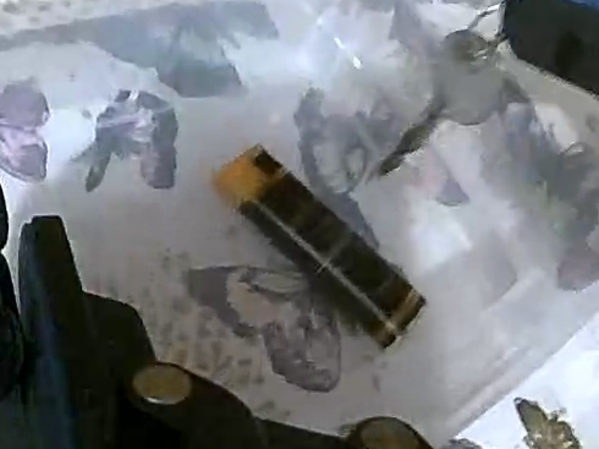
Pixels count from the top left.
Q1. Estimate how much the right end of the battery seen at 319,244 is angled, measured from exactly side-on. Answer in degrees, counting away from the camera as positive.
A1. -3

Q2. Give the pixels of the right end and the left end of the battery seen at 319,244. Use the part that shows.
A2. 408,328 and 227,160

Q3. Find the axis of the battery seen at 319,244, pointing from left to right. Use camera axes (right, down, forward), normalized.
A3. x=0.74, y=0.66, z=-0.09

